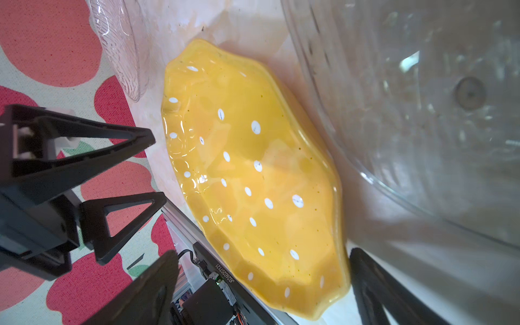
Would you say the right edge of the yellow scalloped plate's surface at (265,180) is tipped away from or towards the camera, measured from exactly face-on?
Towards.
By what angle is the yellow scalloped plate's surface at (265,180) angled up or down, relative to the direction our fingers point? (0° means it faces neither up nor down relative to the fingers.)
2 deg down.
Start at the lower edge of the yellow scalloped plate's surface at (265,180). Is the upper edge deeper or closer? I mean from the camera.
Closer.
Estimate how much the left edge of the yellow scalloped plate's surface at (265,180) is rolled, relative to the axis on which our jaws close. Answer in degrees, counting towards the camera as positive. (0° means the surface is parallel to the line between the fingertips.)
-42
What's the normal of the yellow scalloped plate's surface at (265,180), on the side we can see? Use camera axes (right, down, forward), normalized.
(-0.68, 0.39, -0.63)
